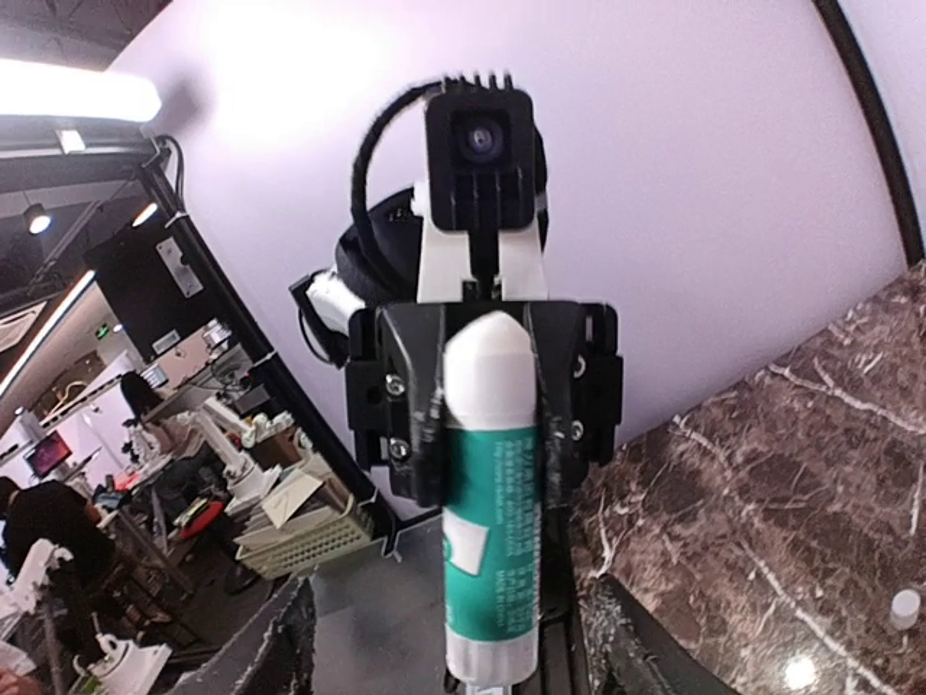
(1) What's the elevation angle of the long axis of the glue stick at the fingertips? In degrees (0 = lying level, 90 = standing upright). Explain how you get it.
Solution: Ends: lower <492, 685>; upper <489, 312>
Axis, upper to lower (right, down, forward): (0.02, 1.00, -0.02)
Up: (-0.51, -0.82, -0.26)
Result: 56 degrees.
